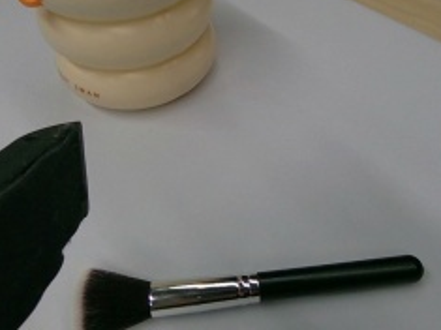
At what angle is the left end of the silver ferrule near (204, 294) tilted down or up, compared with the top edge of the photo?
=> down by 7°
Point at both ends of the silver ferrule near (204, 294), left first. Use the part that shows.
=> (149, 301) and (258, 287)
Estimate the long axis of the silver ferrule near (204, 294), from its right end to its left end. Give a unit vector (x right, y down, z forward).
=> [-1.00, 0.09, -0.02]
